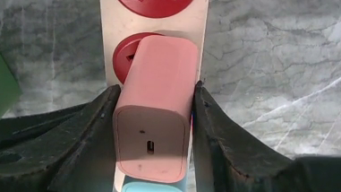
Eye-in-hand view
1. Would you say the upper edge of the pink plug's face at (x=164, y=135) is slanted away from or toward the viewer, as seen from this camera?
Toward.
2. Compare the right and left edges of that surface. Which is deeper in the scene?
Left.
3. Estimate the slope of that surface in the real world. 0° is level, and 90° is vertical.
4°.
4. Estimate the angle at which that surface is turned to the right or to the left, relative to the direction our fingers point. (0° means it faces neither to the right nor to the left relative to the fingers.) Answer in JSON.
{"direction": "left", "degrees": 8}
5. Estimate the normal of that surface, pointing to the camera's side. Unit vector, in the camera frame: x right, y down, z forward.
x=-0.13, y=0.63, z=-0.77
